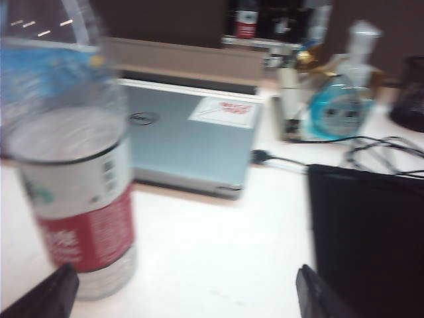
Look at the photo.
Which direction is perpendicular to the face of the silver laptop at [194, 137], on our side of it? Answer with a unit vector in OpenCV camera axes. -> (0.04, -0.83, -0.56)
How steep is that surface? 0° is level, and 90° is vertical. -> 0°
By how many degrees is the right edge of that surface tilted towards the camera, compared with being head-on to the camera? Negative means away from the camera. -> -2
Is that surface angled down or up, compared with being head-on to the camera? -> up
